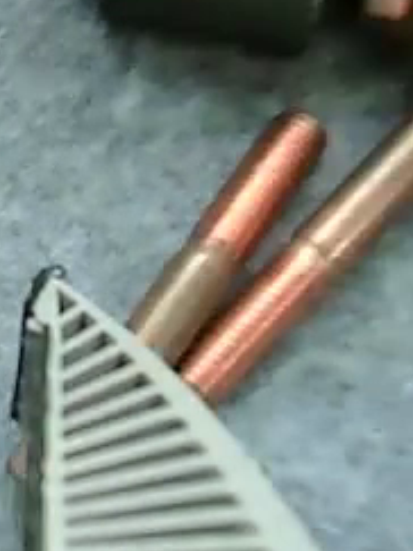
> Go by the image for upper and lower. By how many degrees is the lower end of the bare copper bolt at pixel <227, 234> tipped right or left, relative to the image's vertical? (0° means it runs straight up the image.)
35° left
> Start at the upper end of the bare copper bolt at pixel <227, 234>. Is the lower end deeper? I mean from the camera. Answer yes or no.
no
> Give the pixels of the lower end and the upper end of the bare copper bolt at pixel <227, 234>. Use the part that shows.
<148, 348> and <311, 116>
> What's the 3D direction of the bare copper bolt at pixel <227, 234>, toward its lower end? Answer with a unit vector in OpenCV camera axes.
[-0.53, 0.80, -0.28]
